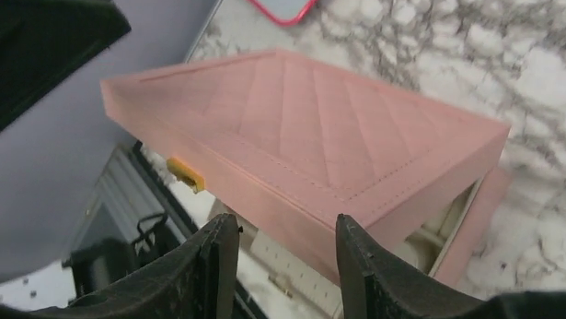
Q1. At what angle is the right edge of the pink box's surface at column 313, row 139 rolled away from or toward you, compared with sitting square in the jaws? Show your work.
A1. Normal (right, down, forward): x=0.07, y=-0.86, z=-0.50
Line between the fingertips: x=1.00, y=-0.01, z=-0.05
Result: Away by 6 deg

